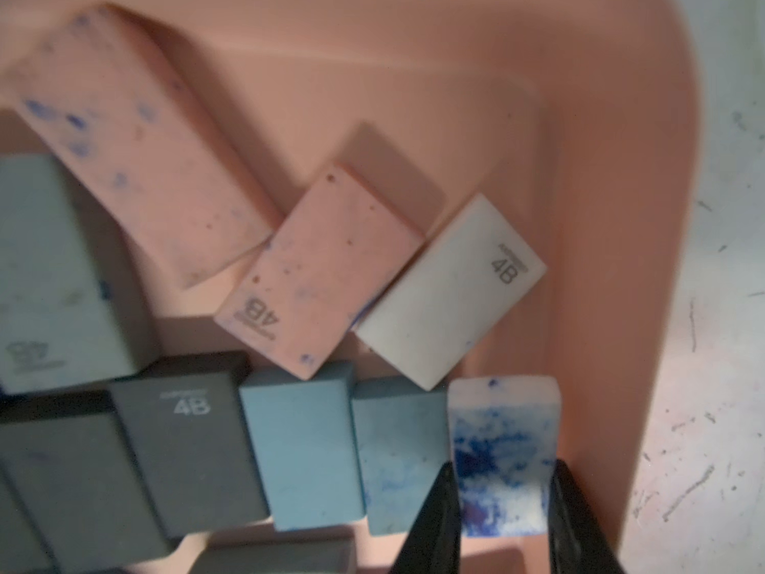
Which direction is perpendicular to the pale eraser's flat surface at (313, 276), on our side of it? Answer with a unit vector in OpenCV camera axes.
[-0.14, 0.31, -0.94]
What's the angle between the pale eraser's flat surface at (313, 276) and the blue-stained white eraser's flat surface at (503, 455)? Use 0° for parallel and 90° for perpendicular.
9°
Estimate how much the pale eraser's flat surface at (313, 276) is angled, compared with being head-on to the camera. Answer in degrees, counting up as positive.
-17
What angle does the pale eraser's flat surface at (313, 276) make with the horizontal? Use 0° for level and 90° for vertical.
1°
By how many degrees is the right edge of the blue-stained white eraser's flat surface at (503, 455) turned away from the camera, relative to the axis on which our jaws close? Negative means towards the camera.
2
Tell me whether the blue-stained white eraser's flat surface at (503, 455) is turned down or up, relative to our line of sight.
Down
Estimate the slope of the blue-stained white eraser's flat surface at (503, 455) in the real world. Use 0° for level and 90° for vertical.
9°
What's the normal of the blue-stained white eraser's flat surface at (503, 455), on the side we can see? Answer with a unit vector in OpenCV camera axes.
[-0.27, 0.22, -0.94]
